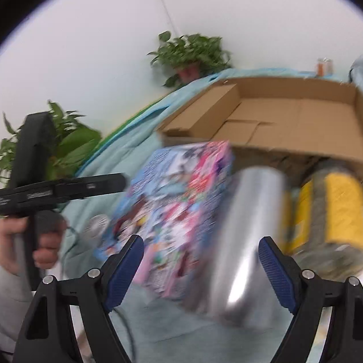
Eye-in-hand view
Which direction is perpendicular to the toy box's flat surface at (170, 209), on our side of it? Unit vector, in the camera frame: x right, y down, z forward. [-0.44, -0.63, -0.64]
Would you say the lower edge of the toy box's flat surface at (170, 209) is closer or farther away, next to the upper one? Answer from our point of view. Closer.
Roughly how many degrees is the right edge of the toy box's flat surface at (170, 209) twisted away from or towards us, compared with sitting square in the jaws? Towards us by 22°.
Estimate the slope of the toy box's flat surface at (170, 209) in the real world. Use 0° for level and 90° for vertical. 5°.
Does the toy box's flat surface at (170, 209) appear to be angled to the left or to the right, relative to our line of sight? To the left.
